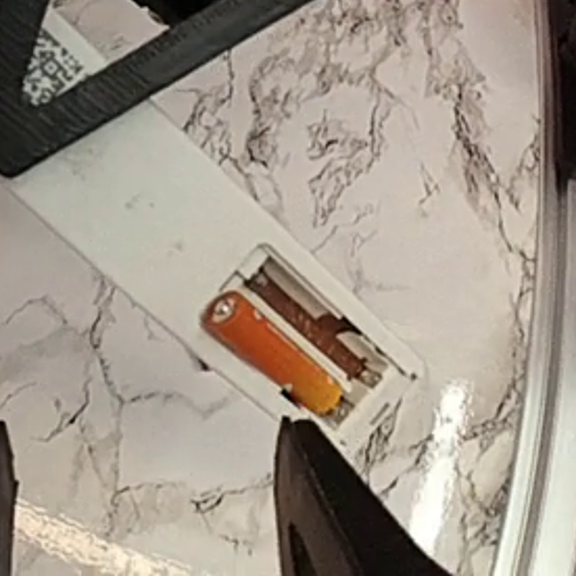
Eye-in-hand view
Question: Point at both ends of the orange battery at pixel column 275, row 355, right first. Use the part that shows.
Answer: column 337, row 409 and column 213, row 301

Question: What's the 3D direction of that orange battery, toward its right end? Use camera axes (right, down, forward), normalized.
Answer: [0.63, 0.60, 0.49]

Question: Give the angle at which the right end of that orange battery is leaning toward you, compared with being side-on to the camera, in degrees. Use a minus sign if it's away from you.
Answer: -33

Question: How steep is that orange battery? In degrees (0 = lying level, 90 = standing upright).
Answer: 37 deg

